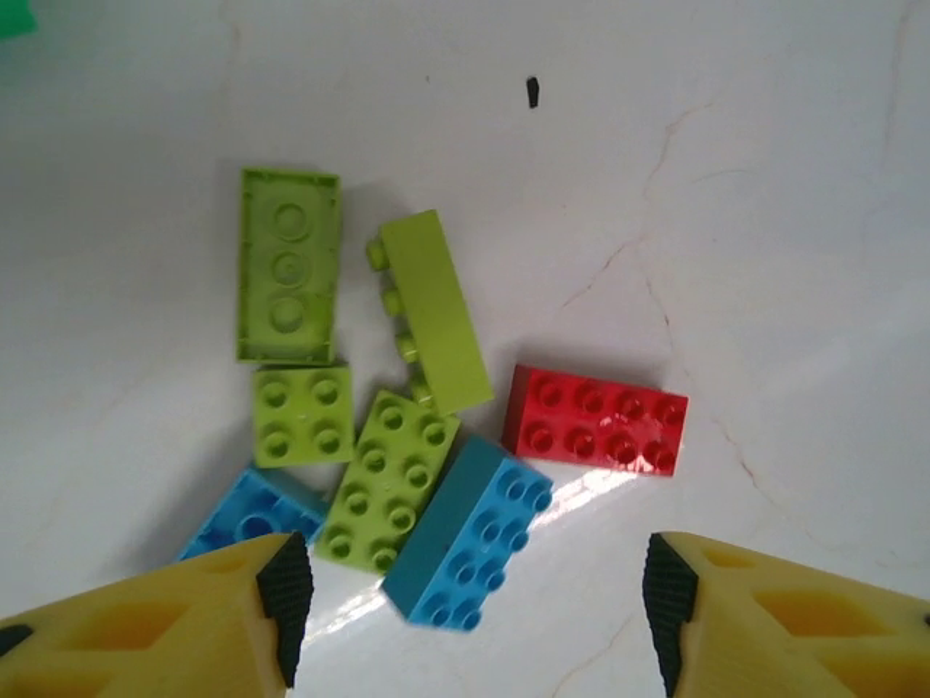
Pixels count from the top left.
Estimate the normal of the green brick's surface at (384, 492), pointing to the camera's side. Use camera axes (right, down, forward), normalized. [0.21, 0.05, -0.98]
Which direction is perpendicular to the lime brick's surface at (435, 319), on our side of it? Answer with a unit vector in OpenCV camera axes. [0.17, 0.07, -0.98]
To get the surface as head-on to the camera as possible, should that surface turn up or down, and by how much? Turn it up by 1°
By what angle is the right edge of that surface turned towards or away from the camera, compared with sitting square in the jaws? Away from the camera by 11°
